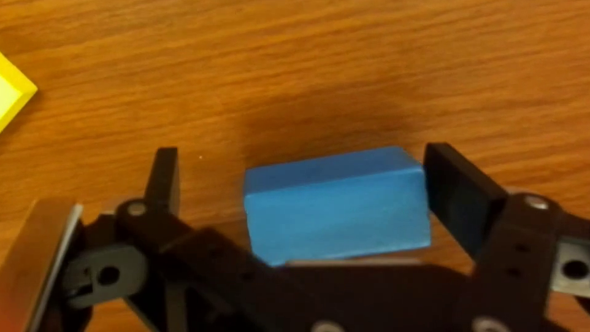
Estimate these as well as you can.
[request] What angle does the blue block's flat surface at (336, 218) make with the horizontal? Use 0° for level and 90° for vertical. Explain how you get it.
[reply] Normal (right, down, forward): (0.02, 0.29, -0.96)
Up: (0.05, 0.32, -0.95)
Result: 3°
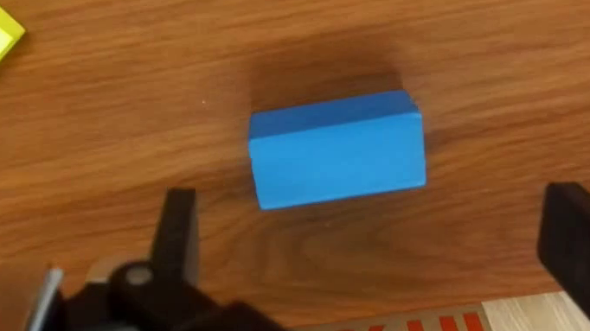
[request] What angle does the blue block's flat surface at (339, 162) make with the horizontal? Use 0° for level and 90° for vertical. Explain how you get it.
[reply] Normal (right, down, forward): (-0.02, 0.43, -0.90)
Up: (0.02, 0.42, -0.91)
Result: 2°
